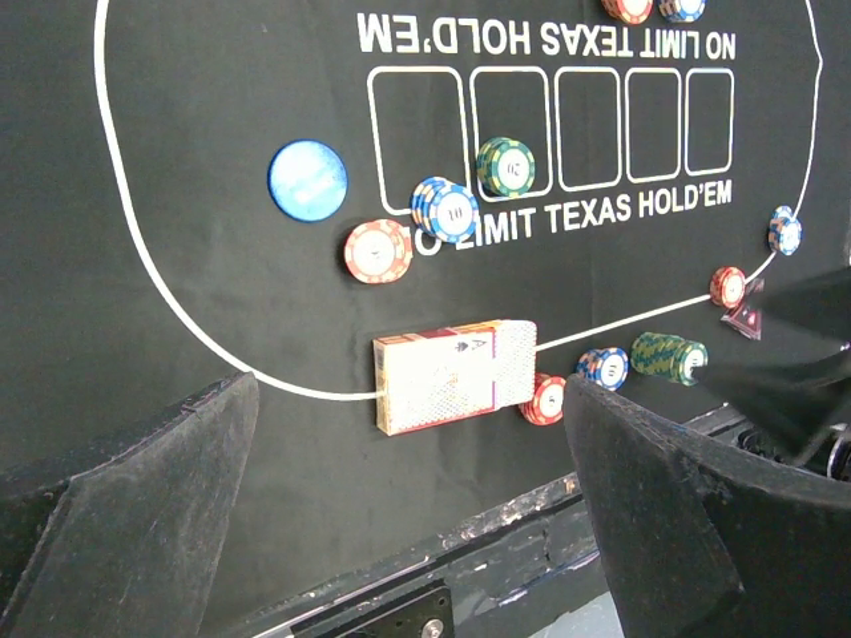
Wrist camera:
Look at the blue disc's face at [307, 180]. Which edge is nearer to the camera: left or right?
Left.
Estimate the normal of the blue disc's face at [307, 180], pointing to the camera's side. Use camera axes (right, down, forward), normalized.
[0.48, 0.17, -0.86]
